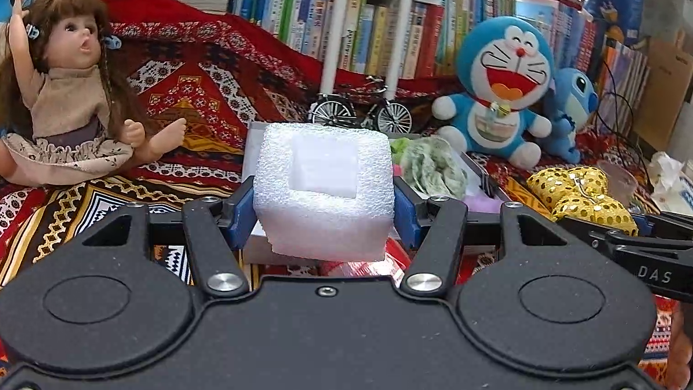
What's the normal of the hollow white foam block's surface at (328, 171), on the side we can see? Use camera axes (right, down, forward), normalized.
(0.08, -0.39, -0.92)
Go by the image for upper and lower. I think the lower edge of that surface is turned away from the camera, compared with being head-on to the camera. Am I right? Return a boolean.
false
